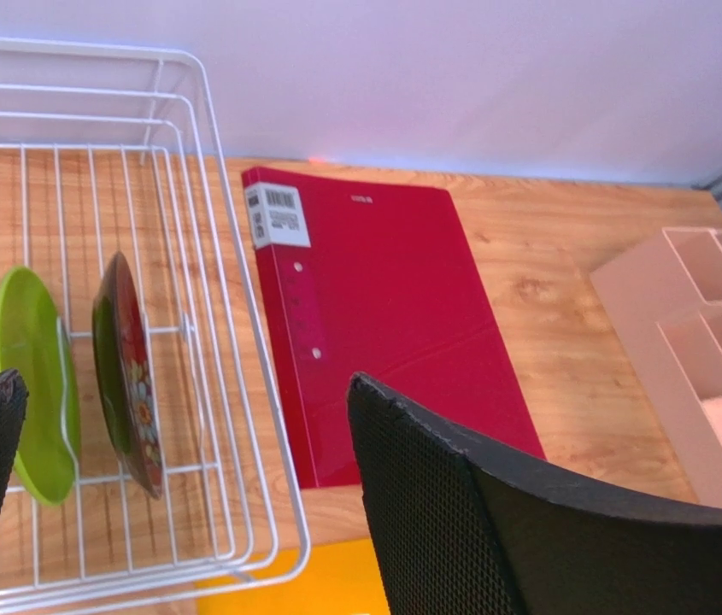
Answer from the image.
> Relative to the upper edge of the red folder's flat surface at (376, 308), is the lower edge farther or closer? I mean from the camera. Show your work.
Normal (right, down, forward): [0.49, -0.44, -0.75]
Result: closer
